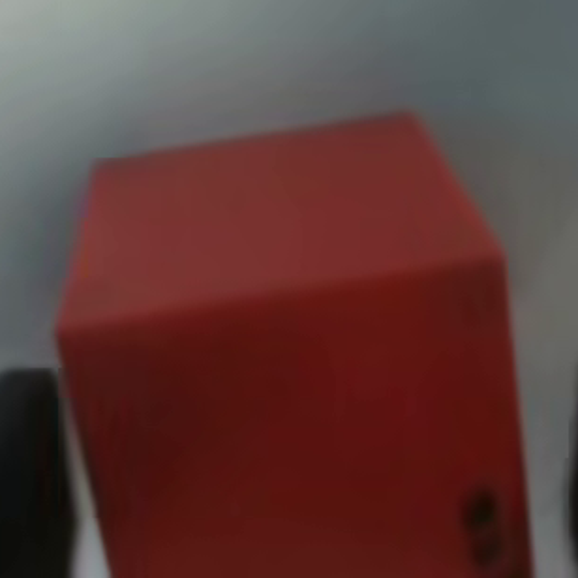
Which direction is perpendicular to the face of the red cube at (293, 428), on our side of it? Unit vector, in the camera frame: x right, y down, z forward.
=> [0.11, 0.40, -0.91]
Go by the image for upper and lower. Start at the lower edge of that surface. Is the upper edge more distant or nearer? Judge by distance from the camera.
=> nearer
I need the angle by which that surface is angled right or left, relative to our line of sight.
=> right by 8°
